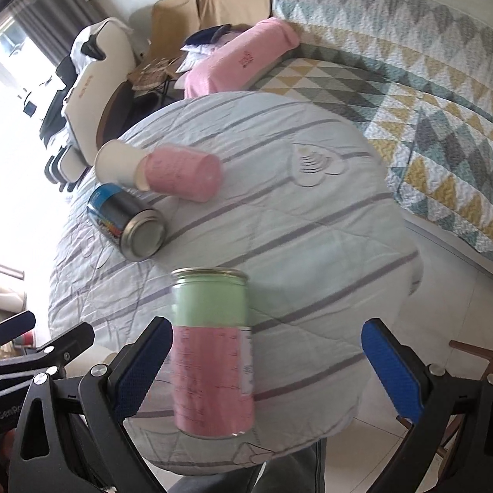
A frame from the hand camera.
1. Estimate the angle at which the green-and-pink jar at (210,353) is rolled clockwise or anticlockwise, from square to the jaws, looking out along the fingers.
Anticlockwise by 3°.
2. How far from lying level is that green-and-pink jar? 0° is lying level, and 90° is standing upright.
2°.
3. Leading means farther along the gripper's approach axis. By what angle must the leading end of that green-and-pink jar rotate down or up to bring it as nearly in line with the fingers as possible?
Turn it down by 55°.
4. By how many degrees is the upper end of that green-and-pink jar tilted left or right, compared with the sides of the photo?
Left by 2°.
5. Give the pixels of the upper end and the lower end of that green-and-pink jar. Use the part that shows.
(210,267) and (216,438)
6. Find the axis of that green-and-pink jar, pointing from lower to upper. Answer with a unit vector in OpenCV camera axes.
(-0.02, -0.93, 0.38)
